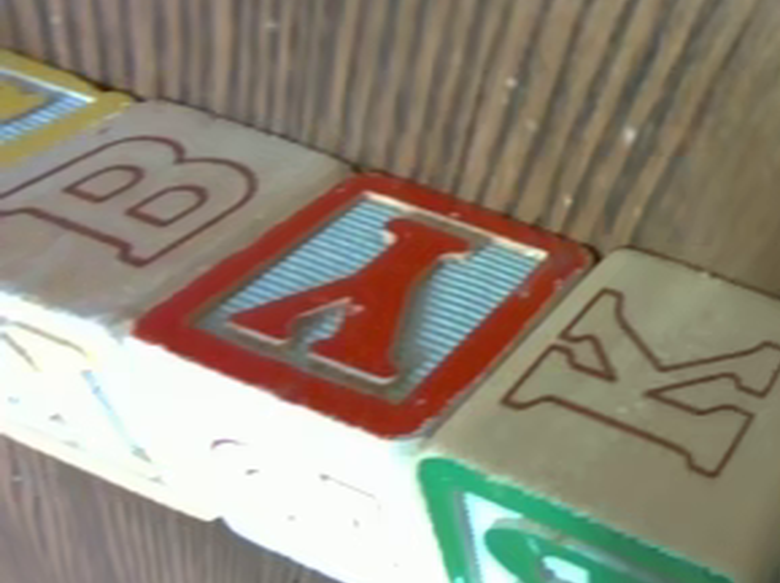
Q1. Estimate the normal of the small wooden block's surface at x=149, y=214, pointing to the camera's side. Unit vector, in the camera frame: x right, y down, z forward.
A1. (-0.24, -0.66, -0.71)

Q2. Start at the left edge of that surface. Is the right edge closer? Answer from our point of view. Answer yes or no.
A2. yes

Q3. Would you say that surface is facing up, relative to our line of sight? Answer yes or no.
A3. yes

